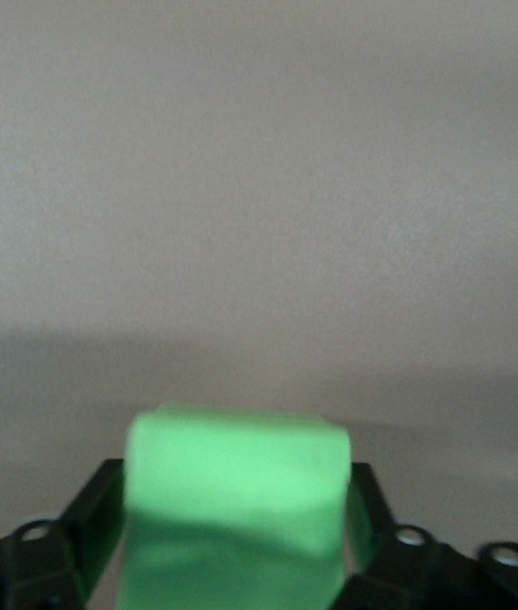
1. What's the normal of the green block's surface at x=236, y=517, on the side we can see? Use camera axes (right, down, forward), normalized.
x=0.01, y=-0.10, z=-1.00
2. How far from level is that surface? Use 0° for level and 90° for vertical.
5 deg
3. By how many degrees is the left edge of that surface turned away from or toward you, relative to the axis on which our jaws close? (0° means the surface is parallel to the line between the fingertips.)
2 deg toward
